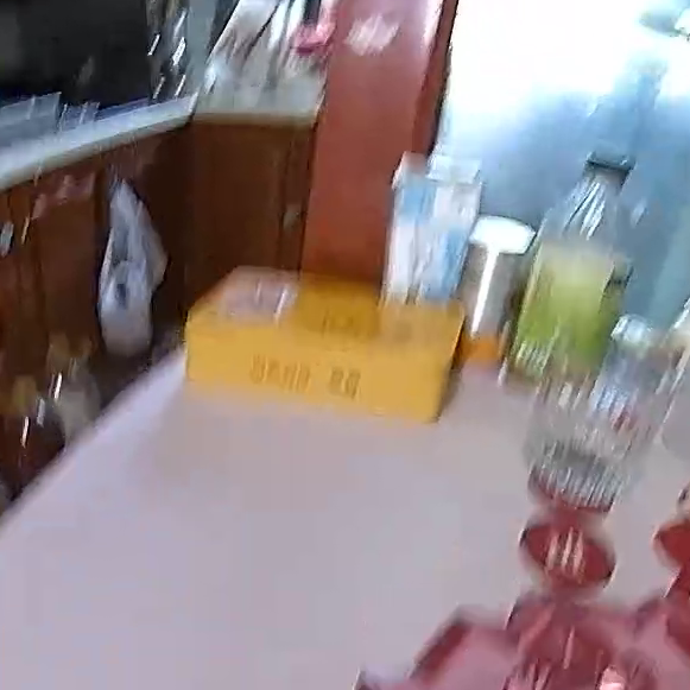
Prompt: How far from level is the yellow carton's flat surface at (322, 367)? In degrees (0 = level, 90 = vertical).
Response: 77 deg

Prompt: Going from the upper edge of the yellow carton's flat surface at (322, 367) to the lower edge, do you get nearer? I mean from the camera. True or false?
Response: false

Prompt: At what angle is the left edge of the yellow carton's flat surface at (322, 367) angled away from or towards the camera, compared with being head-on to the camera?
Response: away by 13 deg

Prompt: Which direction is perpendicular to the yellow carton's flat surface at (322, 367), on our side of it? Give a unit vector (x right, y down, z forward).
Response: (-0.19, 0.18, -0.97)

